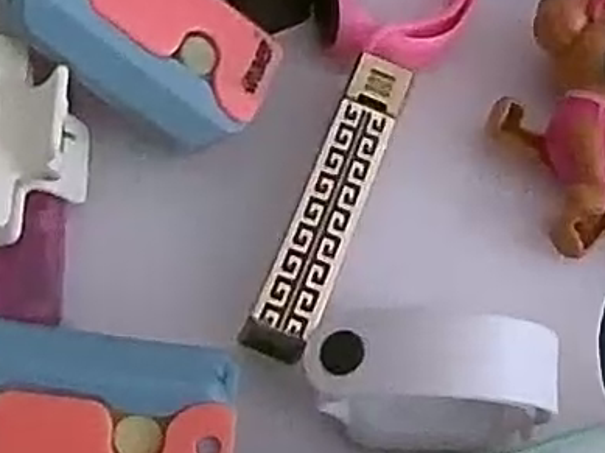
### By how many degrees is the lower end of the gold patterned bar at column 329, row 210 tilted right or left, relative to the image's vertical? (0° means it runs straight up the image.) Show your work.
Ends: lower column 270, row 357; upper column 384, row 61
Result: 21 degrees left.

